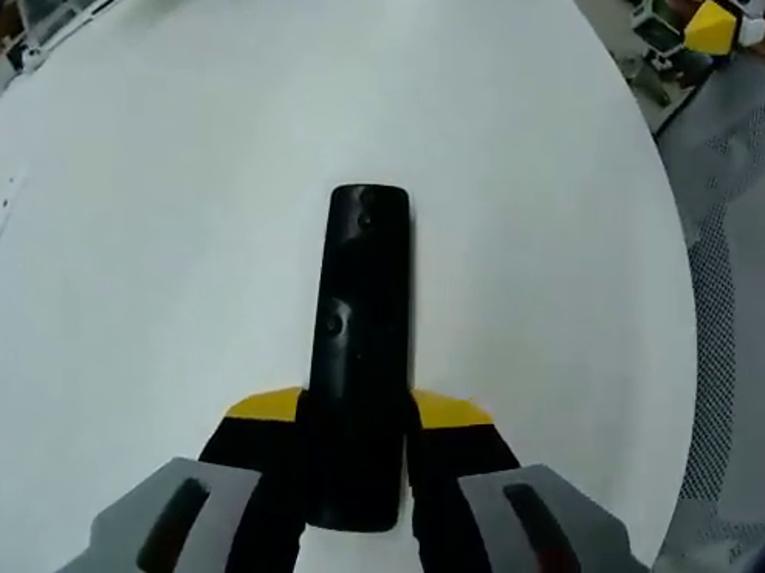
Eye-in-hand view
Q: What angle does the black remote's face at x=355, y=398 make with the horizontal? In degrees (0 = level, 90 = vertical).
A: 2 degrees
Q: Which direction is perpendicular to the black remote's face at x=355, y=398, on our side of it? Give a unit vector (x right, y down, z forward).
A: (0.06, -0.32, -0.95)
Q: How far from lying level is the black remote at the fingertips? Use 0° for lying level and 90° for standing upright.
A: 1 degree
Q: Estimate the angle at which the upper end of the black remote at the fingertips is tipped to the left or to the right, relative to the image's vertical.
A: Right by 4 degrees
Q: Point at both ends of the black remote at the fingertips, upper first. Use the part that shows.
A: x=371, y=185 and x=349, y=531
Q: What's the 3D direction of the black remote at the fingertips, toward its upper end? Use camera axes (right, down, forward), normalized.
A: (0.04, -0.95, 0.31)
